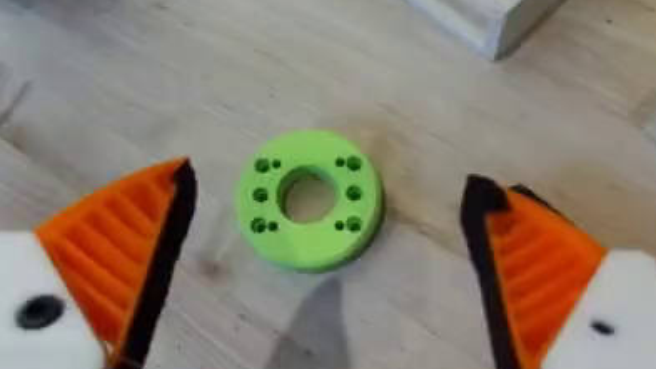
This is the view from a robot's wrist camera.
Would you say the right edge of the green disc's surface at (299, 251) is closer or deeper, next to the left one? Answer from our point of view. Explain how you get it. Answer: Normal (right, down, forward): x=-0.13, y=-0.34, z=-0.93
Result: Closer
